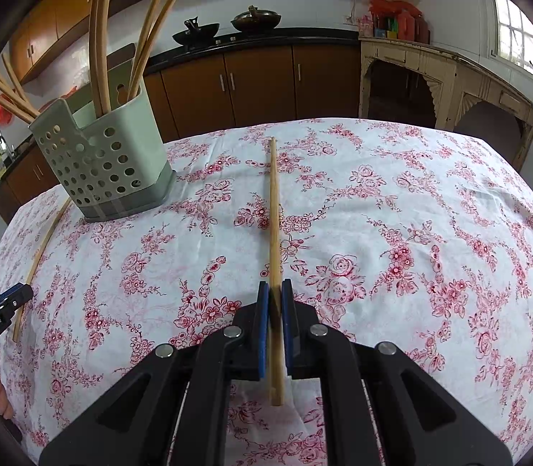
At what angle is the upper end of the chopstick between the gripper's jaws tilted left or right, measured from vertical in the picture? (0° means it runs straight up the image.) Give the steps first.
Ends: upper <273, 137>; lower <277, 405>
Result: 1° left.
